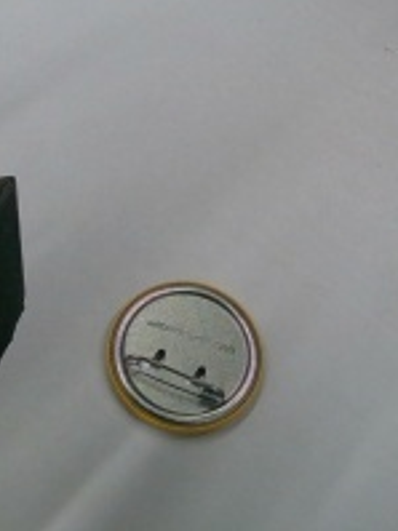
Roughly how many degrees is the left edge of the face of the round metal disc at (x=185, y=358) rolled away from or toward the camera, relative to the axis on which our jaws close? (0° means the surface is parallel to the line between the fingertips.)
toward by 6°
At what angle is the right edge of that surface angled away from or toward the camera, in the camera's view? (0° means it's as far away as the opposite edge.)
away by 7°
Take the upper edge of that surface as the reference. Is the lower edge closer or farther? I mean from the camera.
closer
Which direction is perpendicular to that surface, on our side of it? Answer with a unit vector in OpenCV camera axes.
x=0.14, y=-0.50, z=-0.85
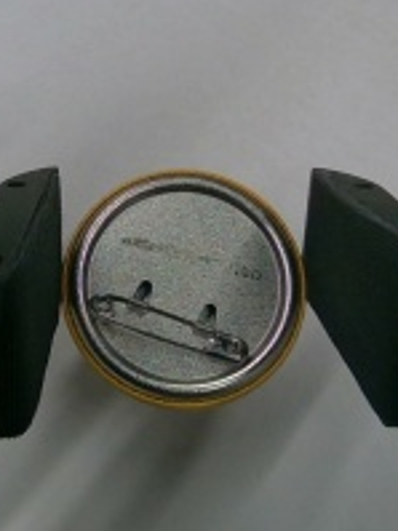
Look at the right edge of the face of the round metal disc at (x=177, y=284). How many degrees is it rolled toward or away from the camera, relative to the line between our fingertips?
0°
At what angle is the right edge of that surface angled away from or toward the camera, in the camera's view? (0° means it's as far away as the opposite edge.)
away by 3°
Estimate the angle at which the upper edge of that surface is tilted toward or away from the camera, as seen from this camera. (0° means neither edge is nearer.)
away by 7°
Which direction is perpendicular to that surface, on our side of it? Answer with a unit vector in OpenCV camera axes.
x=0.08, y=-0.15, z=-0.99
